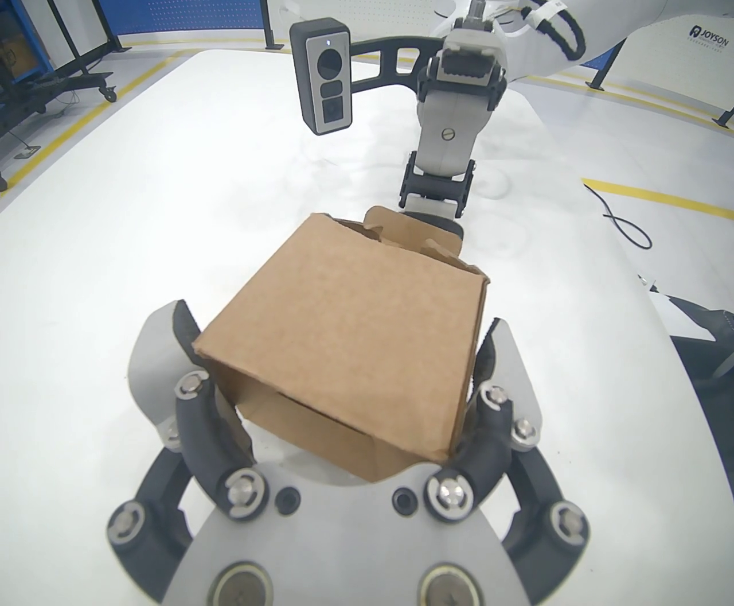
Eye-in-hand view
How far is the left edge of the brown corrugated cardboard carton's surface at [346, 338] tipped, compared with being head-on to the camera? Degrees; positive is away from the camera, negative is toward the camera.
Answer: -3
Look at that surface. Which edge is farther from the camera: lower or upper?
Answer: Upper
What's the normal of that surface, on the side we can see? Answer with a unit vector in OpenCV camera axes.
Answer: x=0.12, y=-0.50, z=-0.86
